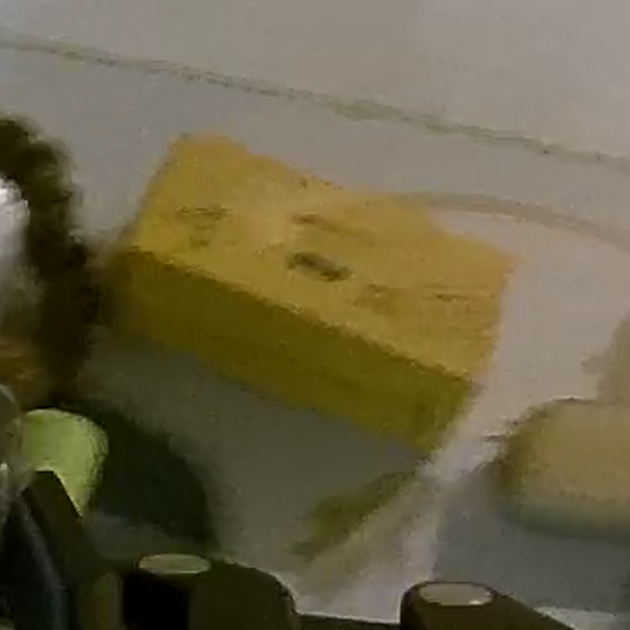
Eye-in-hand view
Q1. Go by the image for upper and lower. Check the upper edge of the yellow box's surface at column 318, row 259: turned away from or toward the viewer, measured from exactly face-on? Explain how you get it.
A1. Normal (right, down, forward): [0.17, -0.50, -0.85]
Result: away

